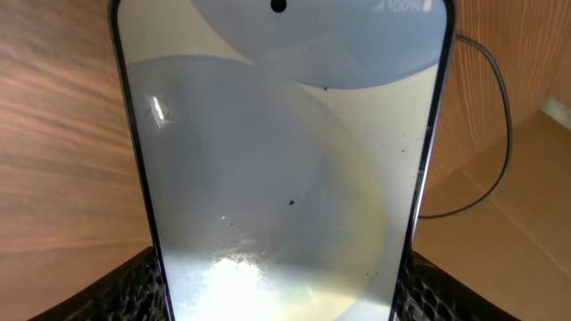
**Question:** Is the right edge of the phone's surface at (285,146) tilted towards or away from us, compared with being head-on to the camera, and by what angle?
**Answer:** 3° towards us

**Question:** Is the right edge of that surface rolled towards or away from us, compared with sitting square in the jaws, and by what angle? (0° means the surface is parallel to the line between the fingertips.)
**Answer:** 3° towards us

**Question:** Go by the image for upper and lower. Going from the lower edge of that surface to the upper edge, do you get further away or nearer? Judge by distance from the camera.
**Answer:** nearer

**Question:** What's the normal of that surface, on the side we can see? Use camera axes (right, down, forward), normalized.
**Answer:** x=-0.06, y=0.36, z=-0.93

